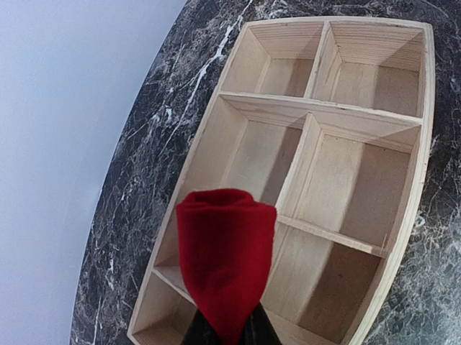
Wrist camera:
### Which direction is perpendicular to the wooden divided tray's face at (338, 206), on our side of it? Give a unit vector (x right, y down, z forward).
[-0.52, -0.25, -0.82]

